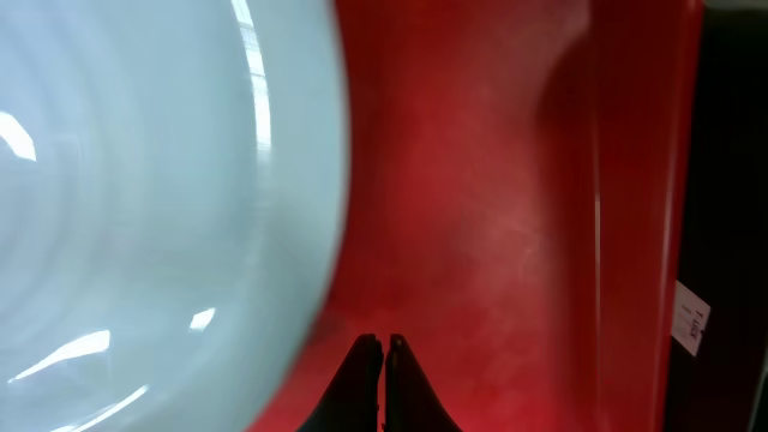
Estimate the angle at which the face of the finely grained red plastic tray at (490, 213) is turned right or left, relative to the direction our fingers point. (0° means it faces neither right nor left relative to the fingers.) Right by 8 degrees.
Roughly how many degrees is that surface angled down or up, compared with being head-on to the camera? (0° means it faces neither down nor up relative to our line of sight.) Down by 18 degrees.
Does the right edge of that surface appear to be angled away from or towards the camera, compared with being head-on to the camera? Away.
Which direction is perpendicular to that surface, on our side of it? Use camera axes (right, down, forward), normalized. (0.14, 0.30, -0.95)
